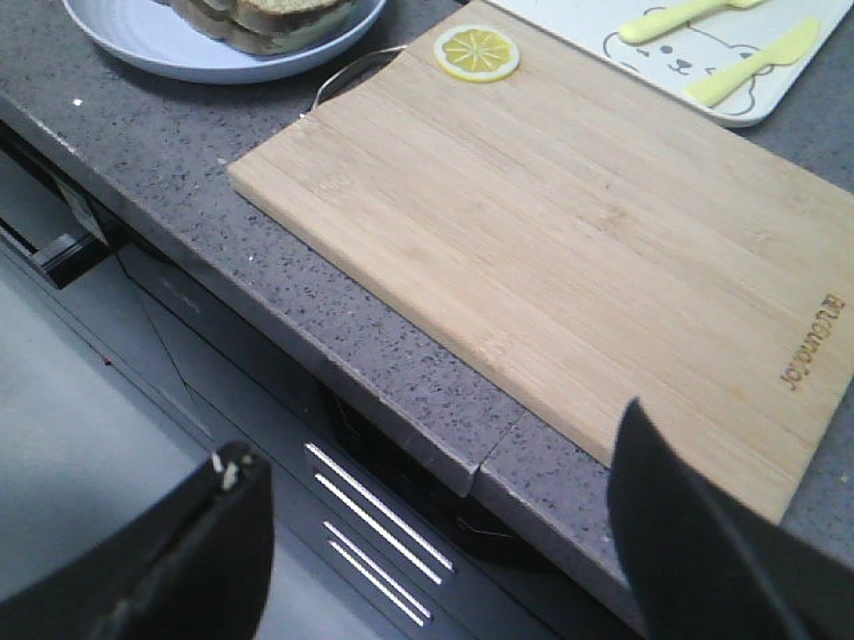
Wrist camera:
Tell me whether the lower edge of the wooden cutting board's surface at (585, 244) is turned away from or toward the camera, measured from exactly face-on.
Toward.
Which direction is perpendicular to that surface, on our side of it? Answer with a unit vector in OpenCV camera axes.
[0.07, -0.53, -0.85]
